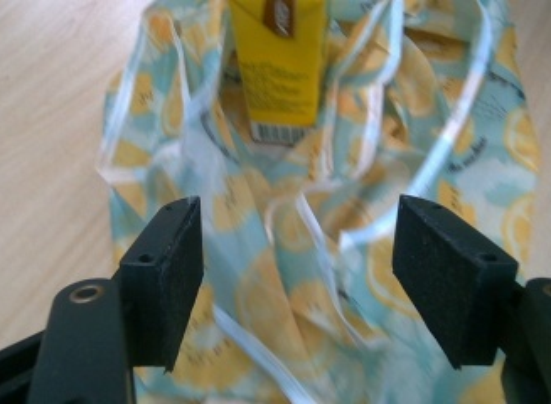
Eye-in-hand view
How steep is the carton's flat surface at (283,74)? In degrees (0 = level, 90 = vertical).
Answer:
89 degrees.
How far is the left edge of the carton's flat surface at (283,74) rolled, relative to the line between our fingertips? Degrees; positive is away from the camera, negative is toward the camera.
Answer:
9
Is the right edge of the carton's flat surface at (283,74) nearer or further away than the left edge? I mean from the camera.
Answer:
Nearer.
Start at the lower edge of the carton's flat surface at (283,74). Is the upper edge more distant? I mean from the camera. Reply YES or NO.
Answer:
NO
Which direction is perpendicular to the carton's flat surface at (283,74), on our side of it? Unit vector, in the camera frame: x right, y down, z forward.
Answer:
x=-0.15, y=0.90, z=-0.42
